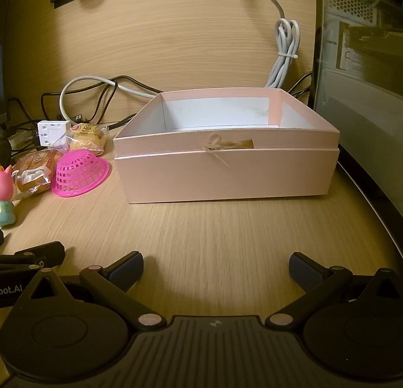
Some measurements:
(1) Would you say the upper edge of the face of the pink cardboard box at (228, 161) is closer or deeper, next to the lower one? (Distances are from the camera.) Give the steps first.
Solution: Normal (right, down, forward): [-0.03, 0.58, -0.81]
Result: Closer
